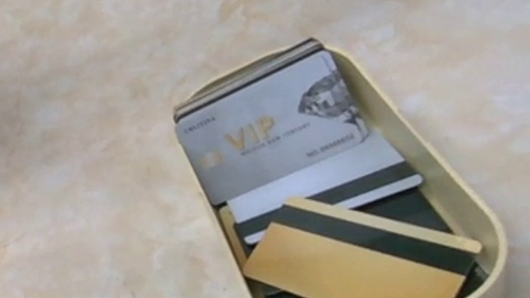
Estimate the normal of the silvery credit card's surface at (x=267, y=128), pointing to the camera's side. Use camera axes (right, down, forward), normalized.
x=0.19, y=0.11, z=-0.98

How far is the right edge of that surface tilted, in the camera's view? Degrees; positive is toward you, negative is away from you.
-11

